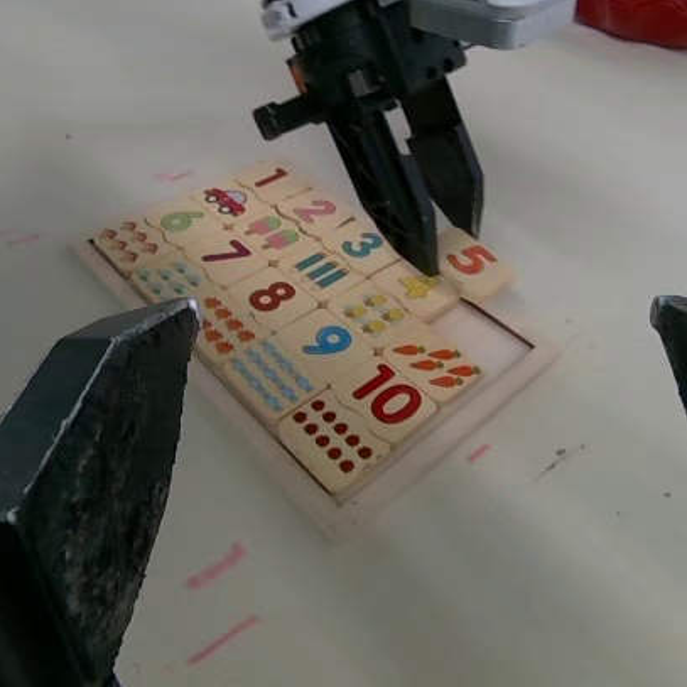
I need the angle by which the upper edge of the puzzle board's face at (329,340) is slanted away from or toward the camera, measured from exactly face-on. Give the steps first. Normal (right, down, forward): [0.04, -0.67, -0.74]
Result: 42 degrees away
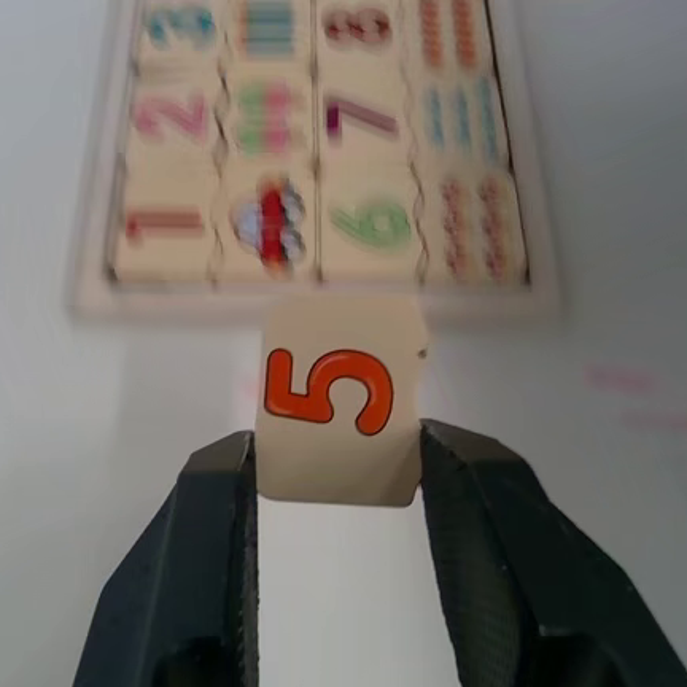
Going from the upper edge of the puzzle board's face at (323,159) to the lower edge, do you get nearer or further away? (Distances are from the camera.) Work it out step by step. Normal (right, down, forward): [0.11, -0.39, -0.92]
Result: Nearer
